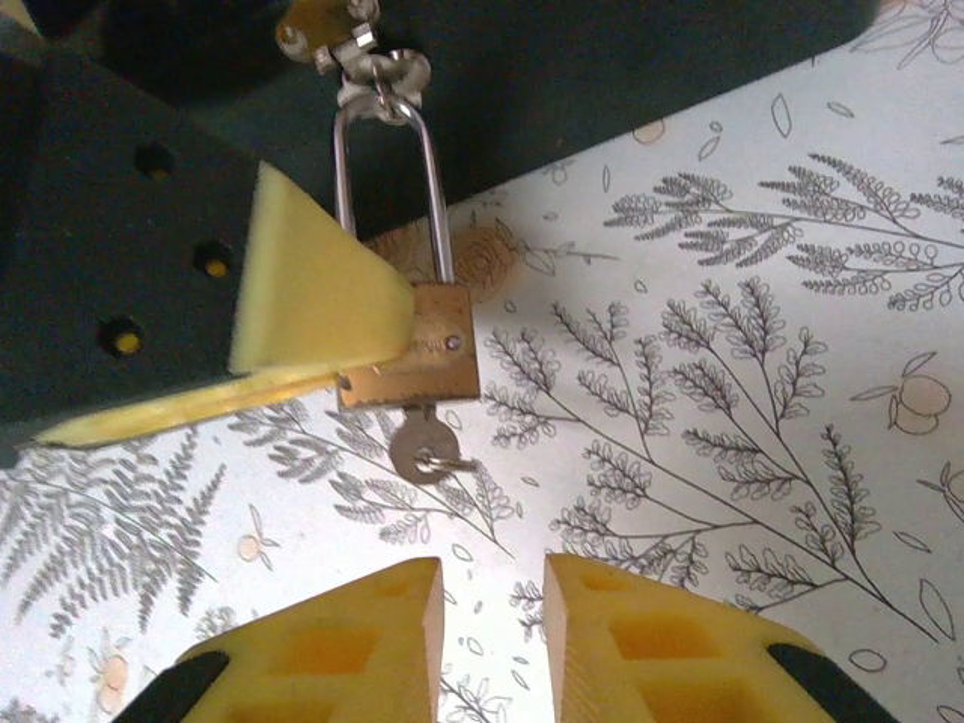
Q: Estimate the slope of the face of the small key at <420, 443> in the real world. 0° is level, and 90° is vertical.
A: 34 degrees
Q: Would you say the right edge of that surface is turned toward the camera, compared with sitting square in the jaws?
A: no
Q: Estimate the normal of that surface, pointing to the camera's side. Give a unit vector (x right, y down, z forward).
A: [0.14, -0.05, -0.99]
